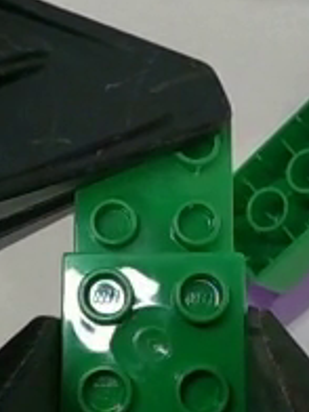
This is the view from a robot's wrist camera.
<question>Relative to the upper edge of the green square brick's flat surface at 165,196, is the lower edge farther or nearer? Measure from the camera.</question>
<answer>nearer</answer>
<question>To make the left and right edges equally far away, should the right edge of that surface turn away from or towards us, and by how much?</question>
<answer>turn it 3° towards us</answer>
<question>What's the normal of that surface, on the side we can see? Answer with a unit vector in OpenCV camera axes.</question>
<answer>[0.03, -0.36, -0.93]</answer>
